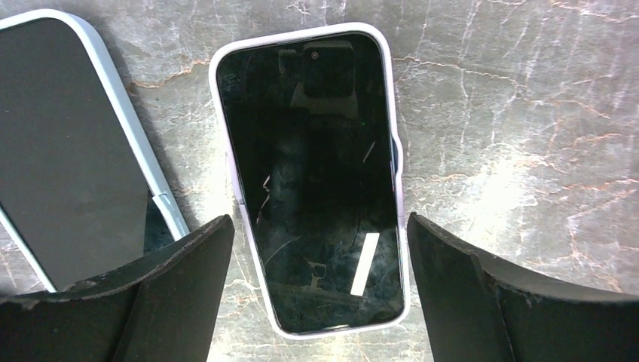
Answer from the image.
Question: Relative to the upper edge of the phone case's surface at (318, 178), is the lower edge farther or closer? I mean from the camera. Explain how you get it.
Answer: Normal (right, down, forward): (0.01, 0.31, -0.95)
Result: Farther

